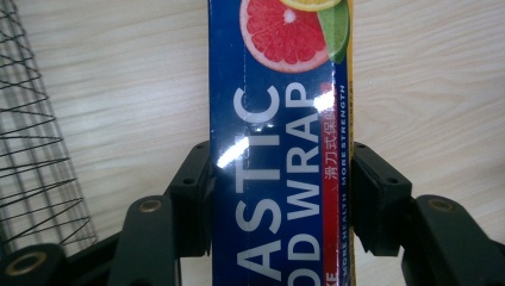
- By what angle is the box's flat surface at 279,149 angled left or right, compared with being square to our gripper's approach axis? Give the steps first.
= Normal (right, down, forward): [-0.07, -0.02, -1.00]
Fingers: [0.00, -0.30, 0.95]
Result: 4° left
